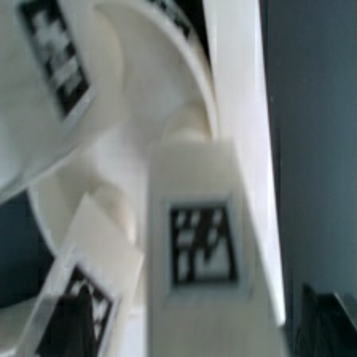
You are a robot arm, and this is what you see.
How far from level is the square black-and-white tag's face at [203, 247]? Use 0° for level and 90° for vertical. 77 degrees
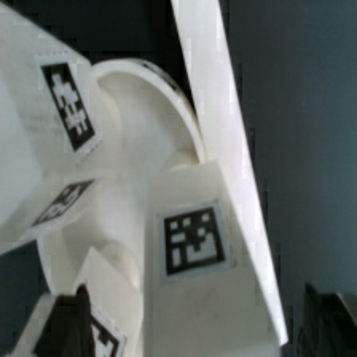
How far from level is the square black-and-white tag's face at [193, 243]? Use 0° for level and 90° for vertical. 78 degrees
